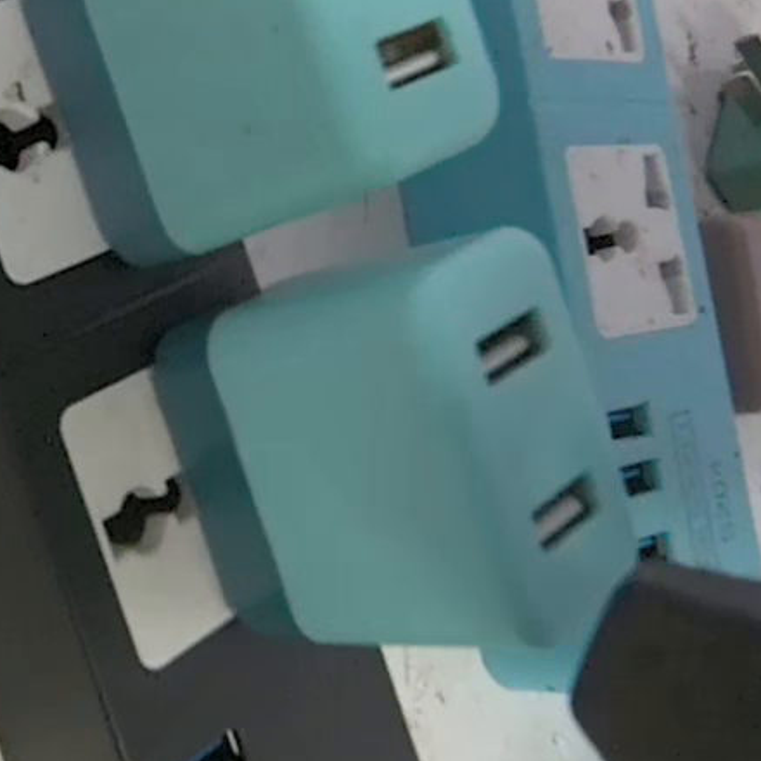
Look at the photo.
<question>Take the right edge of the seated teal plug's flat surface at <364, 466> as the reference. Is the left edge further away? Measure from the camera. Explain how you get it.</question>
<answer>Normal (right, down, forward): [-0.45, 0.30, -0.84]
Result: yes</answer>
